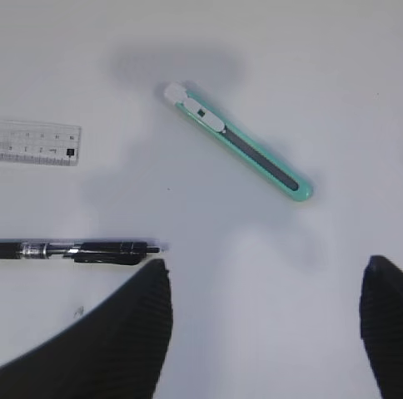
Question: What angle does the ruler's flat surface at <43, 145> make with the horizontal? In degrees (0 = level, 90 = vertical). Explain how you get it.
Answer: Normal (right, down, forward): x=-0.12, y=-0.06, z=-0.99
Up: x=-0.14, y=-0.08, z=-0.99
Result: 1 degree.

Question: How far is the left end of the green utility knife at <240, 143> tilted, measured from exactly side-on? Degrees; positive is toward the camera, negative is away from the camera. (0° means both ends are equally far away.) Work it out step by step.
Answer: Ends: left <168, 85>; right <309, 197>
Axis, right to left (right, down, forward): x=-0.77, y=-0.62, z=0.11
Result: -7

